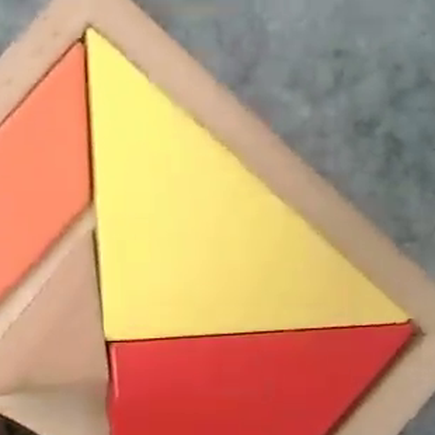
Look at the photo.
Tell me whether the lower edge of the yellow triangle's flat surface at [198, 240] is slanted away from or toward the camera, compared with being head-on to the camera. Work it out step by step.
Normal (right, down, forward): (0.31, -0.18, -0.93)
Result: toward
